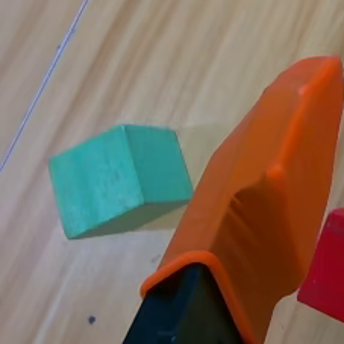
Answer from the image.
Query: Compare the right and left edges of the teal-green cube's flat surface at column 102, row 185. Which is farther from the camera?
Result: the left edge
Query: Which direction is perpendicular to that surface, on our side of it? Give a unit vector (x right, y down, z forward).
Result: [-0.54, -0.04, -0.84]
